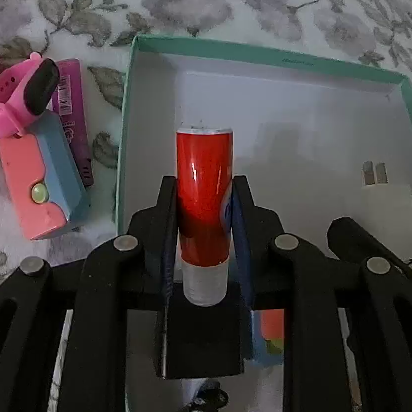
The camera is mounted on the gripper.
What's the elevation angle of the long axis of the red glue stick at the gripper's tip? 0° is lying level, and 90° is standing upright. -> 30 degrees
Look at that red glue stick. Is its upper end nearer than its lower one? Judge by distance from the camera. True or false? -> true
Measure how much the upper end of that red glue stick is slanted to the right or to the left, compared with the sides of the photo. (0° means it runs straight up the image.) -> 1 degree left
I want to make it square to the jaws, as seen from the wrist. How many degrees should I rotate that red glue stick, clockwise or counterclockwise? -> turn it 2 degrees CW
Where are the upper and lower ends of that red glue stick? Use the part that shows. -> (202, 128) and (205, 305)
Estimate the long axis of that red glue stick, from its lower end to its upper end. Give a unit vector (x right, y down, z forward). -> [-0.02, -0.92, -0.40]
